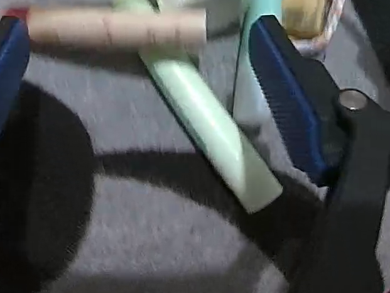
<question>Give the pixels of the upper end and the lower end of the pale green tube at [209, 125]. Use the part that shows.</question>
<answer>[152, 43] and [267, 204]</answer>
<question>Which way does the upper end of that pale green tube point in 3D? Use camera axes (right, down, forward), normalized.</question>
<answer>(-0.55, -0.83, 0.06)</answer>
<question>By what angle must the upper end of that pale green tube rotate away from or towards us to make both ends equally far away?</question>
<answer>turn it 6 degrees towards us</answer>
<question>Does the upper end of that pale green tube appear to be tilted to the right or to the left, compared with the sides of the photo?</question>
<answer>left</answer>
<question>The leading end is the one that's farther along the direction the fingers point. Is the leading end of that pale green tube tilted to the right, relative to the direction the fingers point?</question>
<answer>no</answer>
